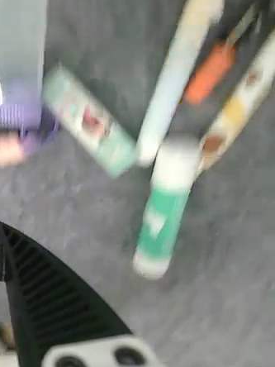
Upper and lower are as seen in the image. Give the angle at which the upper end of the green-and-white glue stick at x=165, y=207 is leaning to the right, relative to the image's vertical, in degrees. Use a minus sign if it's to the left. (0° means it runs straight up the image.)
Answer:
14
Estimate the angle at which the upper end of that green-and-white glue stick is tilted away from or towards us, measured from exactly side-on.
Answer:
Towards us by 30°
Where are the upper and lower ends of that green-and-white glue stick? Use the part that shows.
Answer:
x=182, y=136 and x=148, y=278
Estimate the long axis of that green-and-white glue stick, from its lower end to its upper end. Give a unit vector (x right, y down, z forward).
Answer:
x=0.17, y=-0.88, z=-0.45
